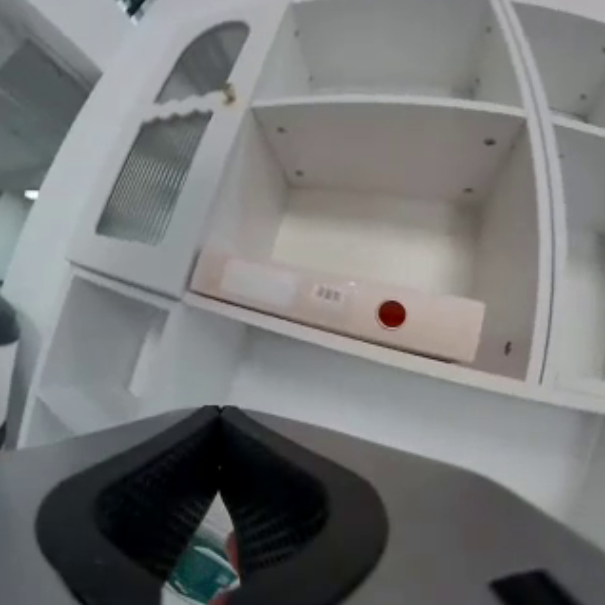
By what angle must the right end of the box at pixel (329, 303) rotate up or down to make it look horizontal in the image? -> turn it 13 degrees up
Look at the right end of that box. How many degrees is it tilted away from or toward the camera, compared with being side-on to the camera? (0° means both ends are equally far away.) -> 11 degrees toward
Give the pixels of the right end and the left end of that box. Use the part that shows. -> (481, 339) and (192, 270)
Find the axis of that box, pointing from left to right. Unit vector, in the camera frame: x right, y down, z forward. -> (0.94, 0.23, -0.24)
